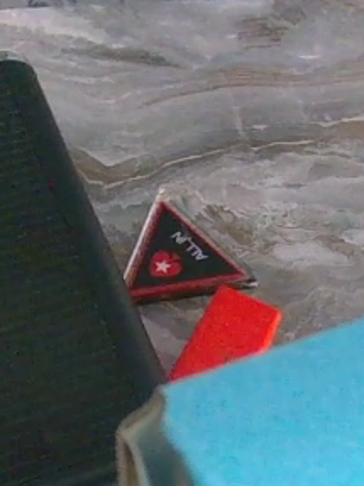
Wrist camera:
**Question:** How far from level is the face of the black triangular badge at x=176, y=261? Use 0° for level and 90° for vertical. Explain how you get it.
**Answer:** Normal (right, down, forward): (0.09, -0.62, -0.78)
Up: (0.07, -0.61, -0.79)
Result: 1°

